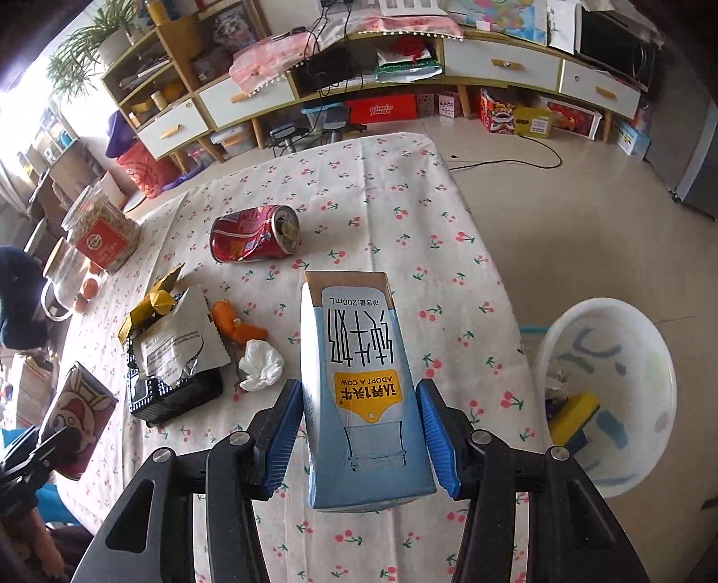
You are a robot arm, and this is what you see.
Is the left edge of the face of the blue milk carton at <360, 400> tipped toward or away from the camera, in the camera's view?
Toward the camera
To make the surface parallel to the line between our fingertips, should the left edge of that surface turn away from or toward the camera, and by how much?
Turn it 7° away from the camera
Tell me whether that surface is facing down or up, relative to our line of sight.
Up
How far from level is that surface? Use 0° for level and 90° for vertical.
23°
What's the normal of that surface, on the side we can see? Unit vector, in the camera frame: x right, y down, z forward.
x=0.13, y=-0.68, z=-0.72
